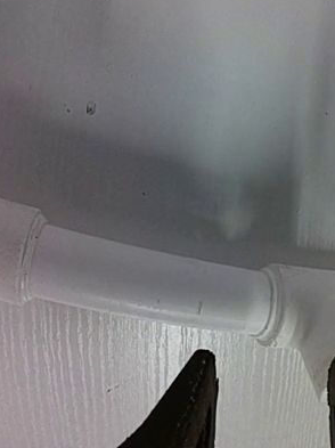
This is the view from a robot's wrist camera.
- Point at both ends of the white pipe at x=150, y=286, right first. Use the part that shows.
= x=270, y=307 and x=32, y=256
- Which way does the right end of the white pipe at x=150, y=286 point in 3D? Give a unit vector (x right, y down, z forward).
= [0.96, 0.23, 0.15]
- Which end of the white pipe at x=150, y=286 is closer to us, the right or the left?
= left
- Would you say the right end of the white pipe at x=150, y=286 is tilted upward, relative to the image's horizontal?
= no
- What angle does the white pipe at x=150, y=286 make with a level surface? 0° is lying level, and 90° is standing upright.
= 0°
